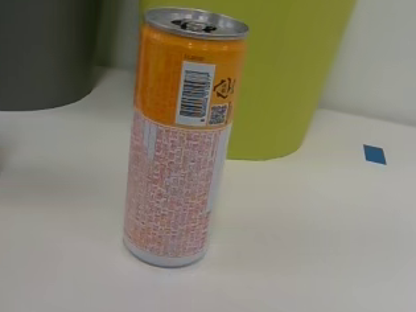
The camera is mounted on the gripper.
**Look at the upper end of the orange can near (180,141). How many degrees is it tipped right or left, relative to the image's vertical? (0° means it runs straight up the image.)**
8 degrees right.

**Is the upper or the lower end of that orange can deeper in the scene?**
The lower end.

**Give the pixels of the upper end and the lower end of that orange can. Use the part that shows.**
(200,9) and (162,265)

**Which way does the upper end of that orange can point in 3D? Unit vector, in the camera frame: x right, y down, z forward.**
[0.16, -0.88, -0.44]

